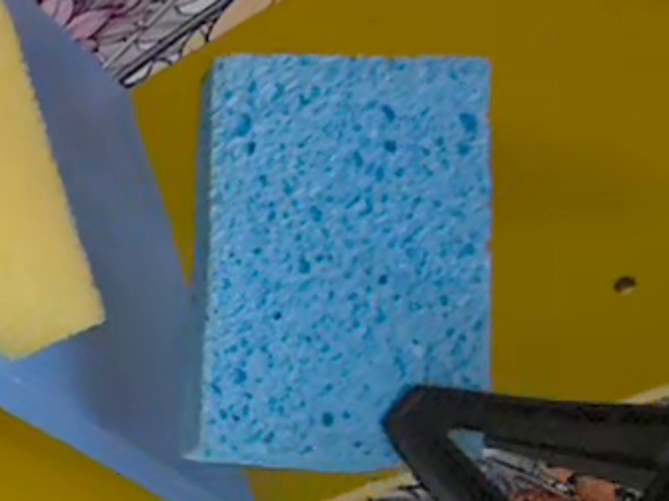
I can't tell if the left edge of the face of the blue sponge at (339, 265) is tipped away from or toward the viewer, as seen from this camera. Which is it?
toward the viewer

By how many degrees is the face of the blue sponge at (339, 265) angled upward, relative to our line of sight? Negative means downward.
24

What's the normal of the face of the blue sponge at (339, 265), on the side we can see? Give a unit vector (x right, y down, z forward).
x=0.36, y=-0.38, z=-0.85

